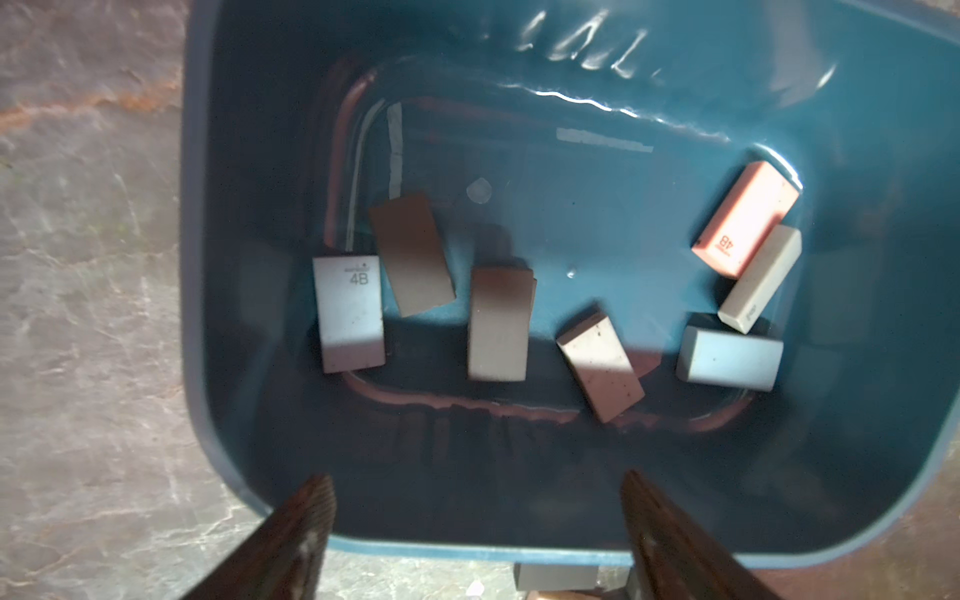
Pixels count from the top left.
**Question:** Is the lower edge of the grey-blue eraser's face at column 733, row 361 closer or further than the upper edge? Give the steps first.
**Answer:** Normal (right, down, forward): (0.07, 0.19, -0.98)
Result: Further

